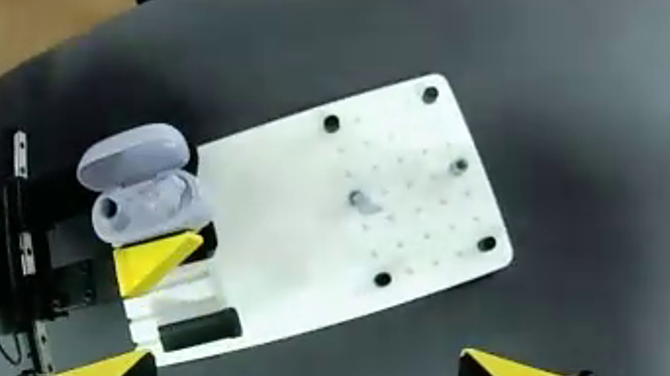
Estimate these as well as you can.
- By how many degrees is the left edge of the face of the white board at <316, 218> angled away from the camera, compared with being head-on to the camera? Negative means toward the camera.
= 6
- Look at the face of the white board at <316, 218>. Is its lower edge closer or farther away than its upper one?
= Closer.
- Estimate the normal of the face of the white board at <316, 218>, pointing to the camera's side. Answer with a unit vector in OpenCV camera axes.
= [-0.06, -0.24, -0.97]
